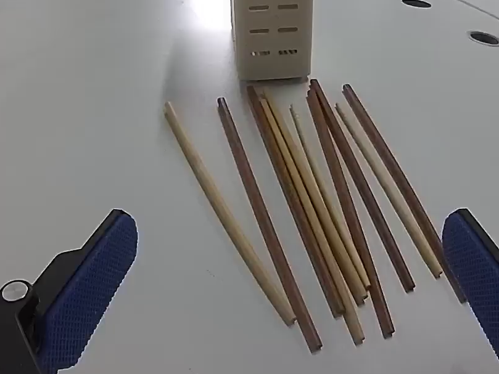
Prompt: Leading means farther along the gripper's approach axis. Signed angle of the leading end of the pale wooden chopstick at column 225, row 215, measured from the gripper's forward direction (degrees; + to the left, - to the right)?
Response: 30

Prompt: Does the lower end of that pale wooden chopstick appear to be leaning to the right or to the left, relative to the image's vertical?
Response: right

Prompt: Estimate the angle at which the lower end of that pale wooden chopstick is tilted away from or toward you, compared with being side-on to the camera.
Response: toward by 46°

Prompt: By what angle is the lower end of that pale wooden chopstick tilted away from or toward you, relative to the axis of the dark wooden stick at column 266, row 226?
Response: away by 2°

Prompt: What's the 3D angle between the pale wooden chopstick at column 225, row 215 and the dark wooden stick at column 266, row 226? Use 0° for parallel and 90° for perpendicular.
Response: 11°

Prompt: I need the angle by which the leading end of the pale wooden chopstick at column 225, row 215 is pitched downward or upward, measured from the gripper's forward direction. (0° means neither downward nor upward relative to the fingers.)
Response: up by 17°

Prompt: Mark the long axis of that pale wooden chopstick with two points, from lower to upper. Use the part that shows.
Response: column 292, row 323 and column 164, row 103

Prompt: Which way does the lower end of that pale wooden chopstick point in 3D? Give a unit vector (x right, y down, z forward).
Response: [0.42, 0.62, -0.67]

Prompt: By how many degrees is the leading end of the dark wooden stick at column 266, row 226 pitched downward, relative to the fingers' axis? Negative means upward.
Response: -16

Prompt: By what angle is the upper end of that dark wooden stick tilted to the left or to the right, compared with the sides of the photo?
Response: left by 21°

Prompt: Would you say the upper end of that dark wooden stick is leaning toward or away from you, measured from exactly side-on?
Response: away

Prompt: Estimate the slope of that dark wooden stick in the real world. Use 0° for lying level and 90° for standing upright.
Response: 0°

